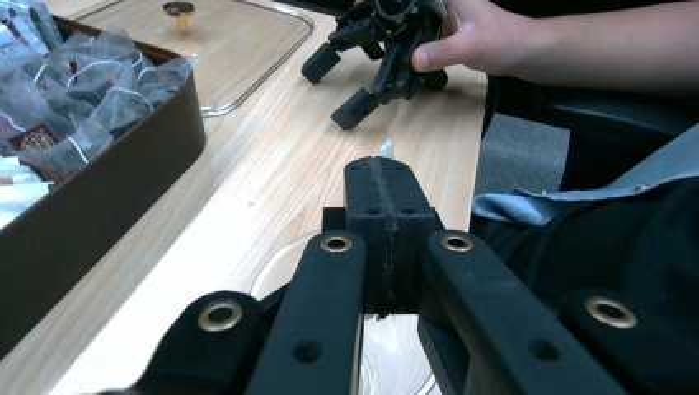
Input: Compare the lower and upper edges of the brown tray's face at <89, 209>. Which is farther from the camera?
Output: the lower edge
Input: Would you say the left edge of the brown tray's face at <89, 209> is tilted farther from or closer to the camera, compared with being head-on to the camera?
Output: closer to the camera
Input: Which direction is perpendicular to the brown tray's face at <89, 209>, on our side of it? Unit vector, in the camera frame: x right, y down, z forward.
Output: [0.93, 0.35, -0.12]
